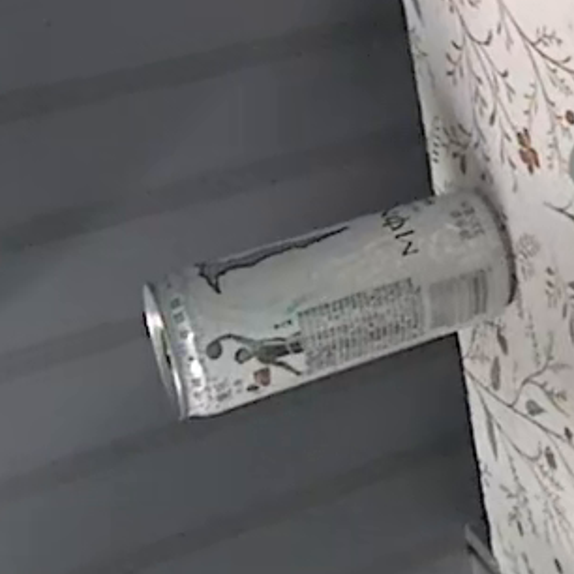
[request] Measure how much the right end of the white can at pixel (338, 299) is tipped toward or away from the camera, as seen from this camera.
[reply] 15° away from the camera.
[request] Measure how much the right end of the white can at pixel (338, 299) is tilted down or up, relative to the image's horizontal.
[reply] 20° up.
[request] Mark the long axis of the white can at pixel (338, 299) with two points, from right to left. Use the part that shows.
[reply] (506, 238) and (158, 365)
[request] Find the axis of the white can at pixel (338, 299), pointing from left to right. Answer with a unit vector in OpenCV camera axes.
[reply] [0.93, -0.31, 0.22]
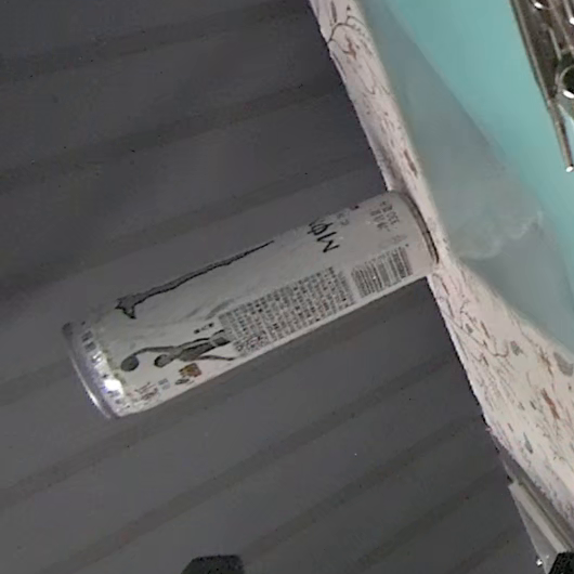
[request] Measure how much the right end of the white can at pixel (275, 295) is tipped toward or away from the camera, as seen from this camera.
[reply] 1° away from the camera.
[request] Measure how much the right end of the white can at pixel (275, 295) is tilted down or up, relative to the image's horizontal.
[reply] 25° up.
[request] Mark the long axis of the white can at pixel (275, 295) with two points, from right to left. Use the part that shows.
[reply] (424, 225) and (83, 384)
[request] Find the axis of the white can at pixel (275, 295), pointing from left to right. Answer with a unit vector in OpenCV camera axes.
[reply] [0.90, -0.44, 0.03]
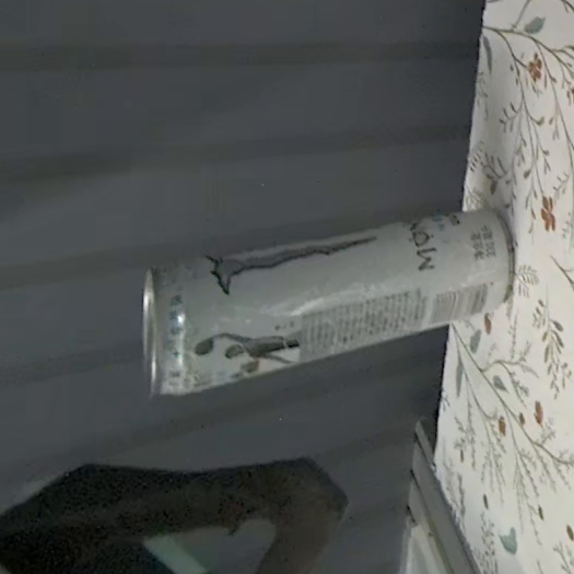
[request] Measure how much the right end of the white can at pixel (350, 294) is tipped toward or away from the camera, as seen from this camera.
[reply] 12° away from the camera.
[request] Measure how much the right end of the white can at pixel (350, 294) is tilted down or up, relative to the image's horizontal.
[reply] 14° up.
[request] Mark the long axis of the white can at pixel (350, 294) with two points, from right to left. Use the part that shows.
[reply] (513, 252) and (143, 347)
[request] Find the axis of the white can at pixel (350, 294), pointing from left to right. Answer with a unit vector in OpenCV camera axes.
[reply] [0.98, -0.16, 0.15]
